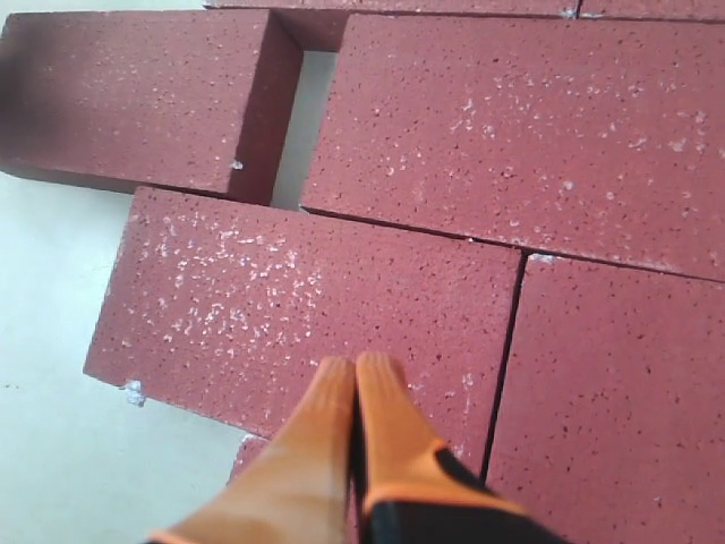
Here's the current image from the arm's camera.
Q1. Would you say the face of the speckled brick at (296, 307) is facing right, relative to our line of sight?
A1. Nope

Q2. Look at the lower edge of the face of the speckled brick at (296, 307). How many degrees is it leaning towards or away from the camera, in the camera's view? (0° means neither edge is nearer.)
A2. Towards the camera by 6°

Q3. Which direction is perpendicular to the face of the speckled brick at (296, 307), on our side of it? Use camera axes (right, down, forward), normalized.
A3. x=-0.35, y=-0.16, z=-0.92

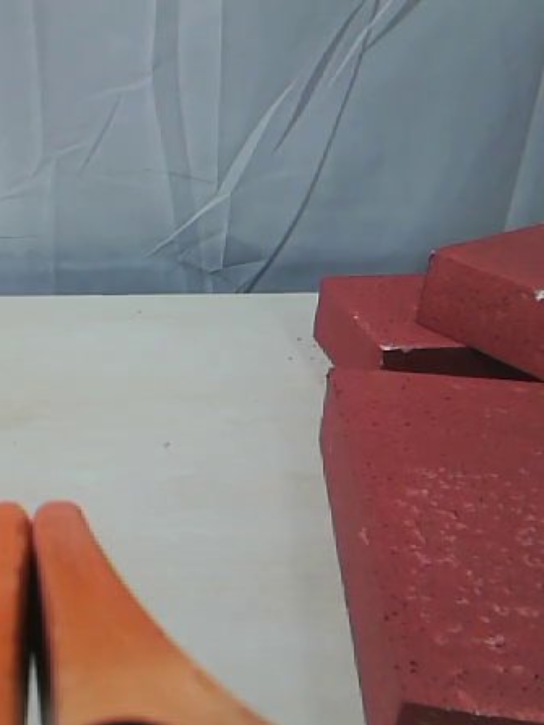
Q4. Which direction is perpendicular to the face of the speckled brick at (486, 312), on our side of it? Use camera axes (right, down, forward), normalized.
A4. x=-0.79, y=0.24, z=-0.57

